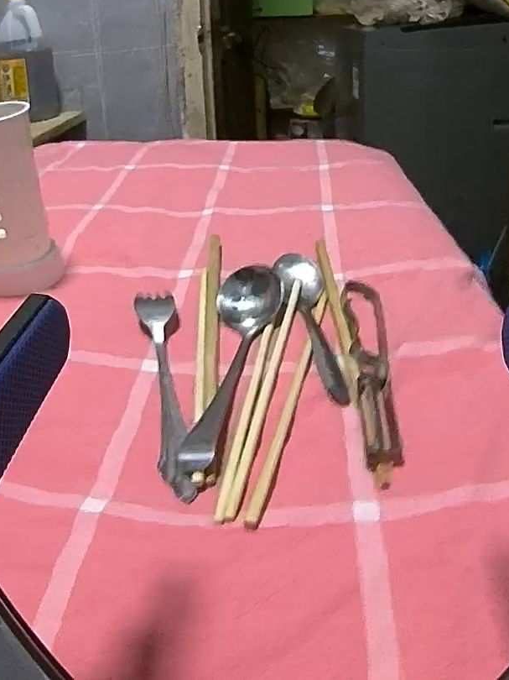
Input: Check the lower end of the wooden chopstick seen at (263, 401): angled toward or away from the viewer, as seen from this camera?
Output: Toward the viewer.
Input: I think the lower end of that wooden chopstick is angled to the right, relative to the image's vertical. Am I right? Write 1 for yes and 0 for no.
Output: 0
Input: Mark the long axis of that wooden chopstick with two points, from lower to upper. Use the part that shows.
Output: (227, 520) and (297, 280)
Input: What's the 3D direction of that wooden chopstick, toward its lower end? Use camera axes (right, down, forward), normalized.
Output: x=-0.21, y=0.58, z=-0.79
